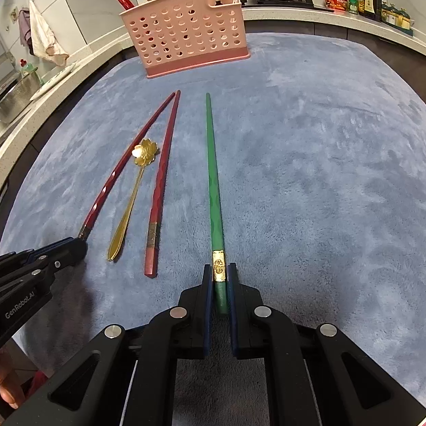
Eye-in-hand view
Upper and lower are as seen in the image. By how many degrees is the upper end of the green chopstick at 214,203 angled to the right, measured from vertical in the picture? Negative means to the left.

-4

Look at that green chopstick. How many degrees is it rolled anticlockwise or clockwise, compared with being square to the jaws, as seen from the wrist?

anticlockwise by 6°

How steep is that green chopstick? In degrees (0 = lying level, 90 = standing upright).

2°

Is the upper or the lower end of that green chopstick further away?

upper

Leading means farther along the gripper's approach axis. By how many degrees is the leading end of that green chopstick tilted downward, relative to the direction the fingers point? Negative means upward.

-46

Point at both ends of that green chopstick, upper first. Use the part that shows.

207,92 and 222,315

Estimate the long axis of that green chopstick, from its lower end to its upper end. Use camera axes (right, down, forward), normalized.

[-0.05, -0.85, 0.52]

